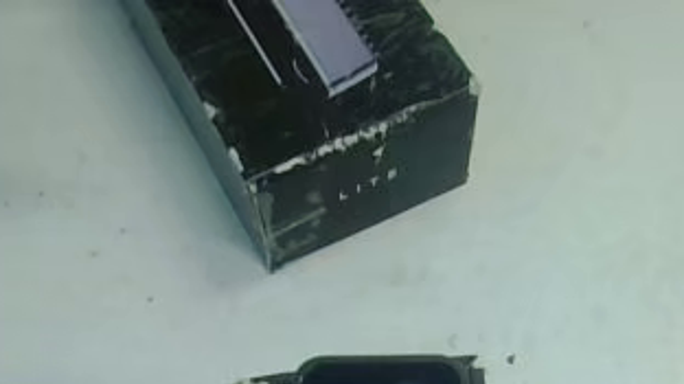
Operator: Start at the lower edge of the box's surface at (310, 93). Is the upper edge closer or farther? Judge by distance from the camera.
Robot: farther
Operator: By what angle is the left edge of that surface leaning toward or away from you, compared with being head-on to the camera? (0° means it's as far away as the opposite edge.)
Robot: away by 6 degrees
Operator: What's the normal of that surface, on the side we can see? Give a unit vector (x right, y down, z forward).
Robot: [-0.03, -0.69, -0.72]
